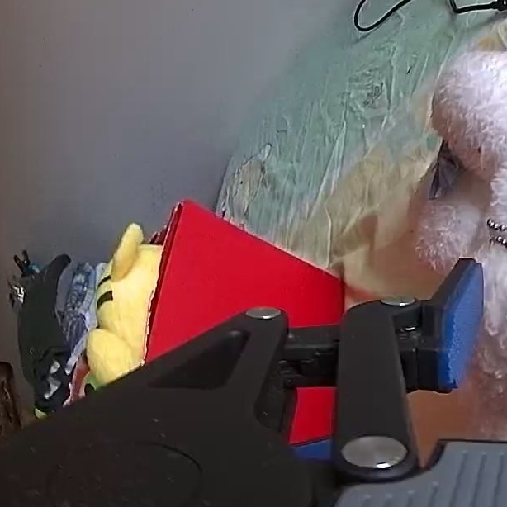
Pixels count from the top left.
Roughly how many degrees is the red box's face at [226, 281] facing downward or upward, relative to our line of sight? 29 degrees upward.
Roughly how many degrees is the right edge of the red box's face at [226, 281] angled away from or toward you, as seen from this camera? 30 degrees away from me.
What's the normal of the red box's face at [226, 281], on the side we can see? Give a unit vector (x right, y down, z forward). [0.50, -0.46, -0.74]
